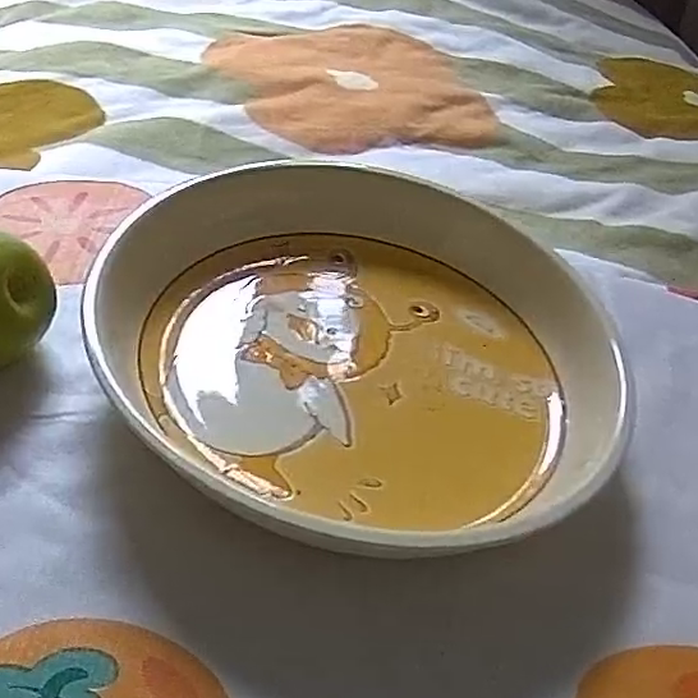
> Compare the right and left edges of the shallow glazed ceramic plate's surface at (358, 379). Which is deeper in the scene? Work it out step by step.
Normal (right, down, forward): x=0.17, y=-0.72, z=-0.67
Result: Right
